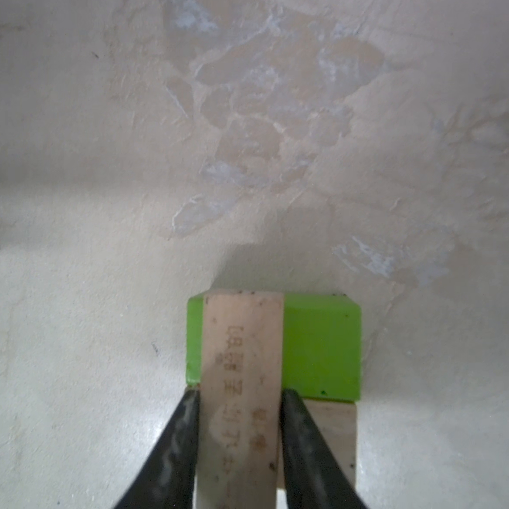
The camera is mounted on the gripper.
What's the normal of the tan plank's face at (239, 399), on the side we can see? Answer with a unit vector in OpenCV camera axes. x=-0.08, y=-0.06, z=-0.99
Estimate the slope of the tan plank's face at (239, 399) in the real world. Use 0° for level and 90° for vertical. 4 degrees
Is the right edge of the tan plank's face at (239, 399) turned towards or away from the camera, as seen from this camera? Towards
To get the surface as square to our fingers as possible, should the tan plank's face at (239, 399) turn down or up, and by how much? Turn it down by 32 degrees
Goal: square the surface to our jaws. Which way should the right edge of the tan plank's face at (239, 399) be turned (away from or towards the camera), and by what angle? Turn it away from the camera by 8 degrees
